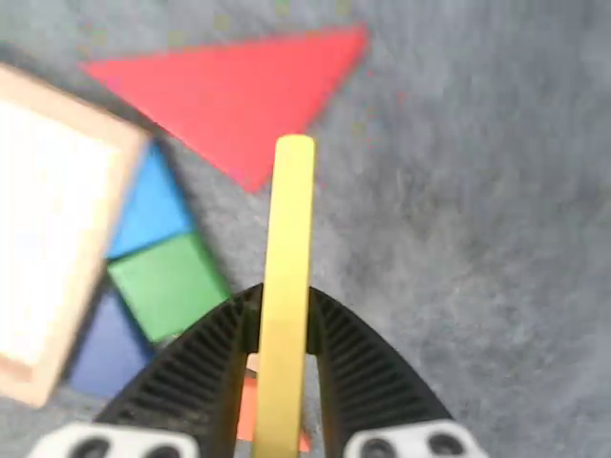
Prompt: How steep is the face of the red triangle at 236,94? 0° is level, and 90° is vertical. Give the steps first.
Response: Normal (right, down, forward): x=0.05, y=0.24, z=-0.97
Up: x=0.04, y=0.27, z=-0.96
Result: 2°

